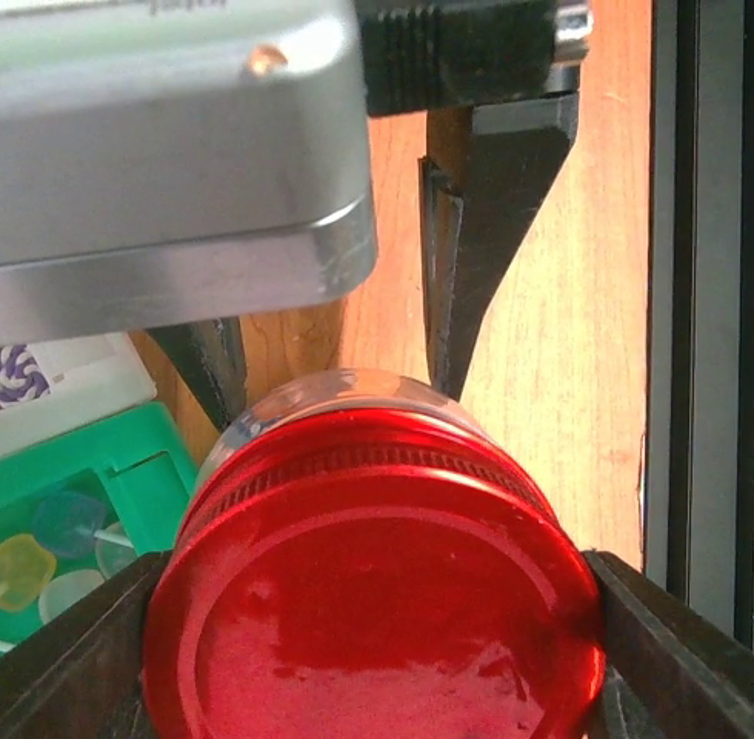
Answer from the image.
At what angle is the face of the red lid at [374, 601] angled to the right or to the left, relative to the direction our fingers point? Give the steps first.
Normal (right, down, forward): [0.05, 0.25, -0.97]
Fingers: [0.00, -0.41, 0.91]
Result: 3° right
